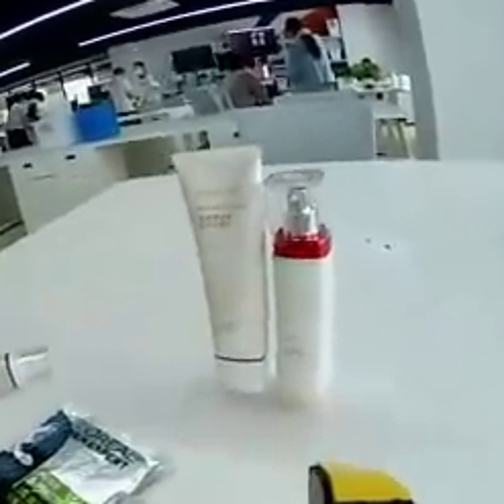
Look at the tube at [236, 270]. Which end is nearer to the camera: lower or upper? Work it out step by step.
Ends: lower [249, 394]; upper [212, 147]
Axis, upper to lower (right, down, forward): (0.13, 0.94, 0.32)
Result: Upper.

